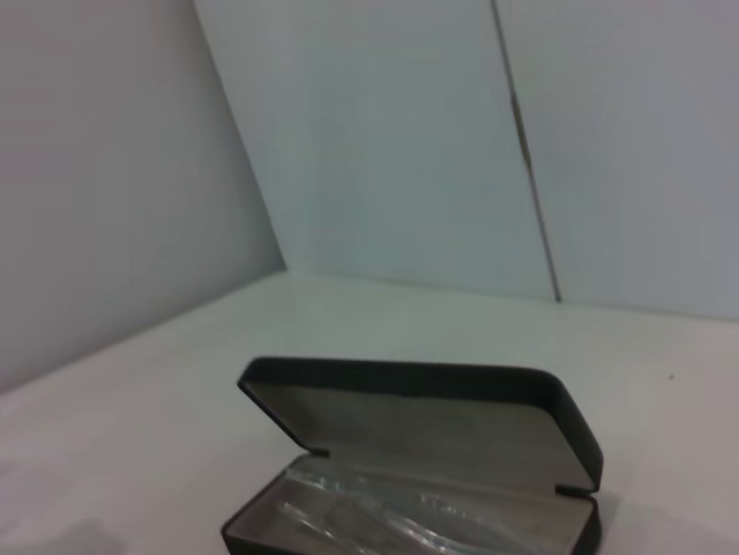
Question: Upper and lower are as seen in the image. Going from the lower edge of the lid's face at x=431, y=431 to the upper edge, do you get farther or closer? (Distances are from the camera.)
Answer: closer

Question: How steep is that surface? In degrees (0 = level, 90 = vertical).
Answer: 62 deg

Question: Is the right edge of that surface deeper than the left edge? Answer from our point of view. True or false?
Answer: false

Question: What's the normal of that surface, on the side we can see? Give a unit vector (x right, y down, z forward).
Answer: (-0.38, 0.76, -0.53)

